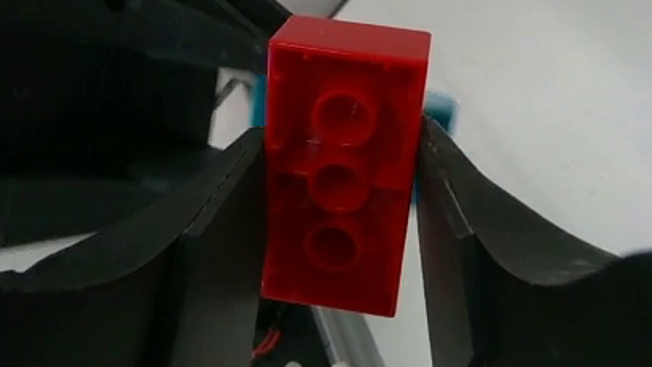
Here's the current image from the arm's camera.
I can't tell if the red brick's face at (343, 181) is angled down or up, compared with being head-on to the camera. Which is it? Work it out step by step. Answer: Normal (right, down, forward): x=-0.14, y=0.46, z=-0.88
Result: Down
